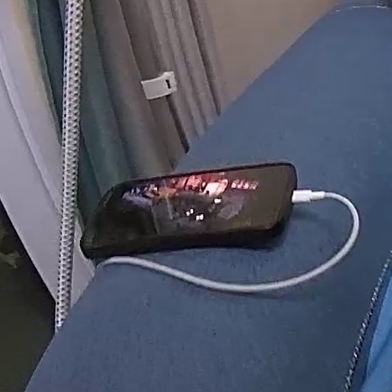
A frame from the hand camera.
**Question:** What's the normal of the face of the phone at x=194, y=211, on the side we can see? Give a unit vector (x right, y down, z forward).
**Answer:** x=-0.28, y=-0.80, z=-0.54

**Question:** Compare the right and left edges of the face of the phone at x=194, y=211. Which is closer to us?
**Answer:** The right edge.

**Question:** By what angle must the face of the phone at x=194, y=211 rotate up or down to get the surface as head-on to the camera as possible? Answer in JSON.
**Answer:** {"turn": "down", "degrees": 55}

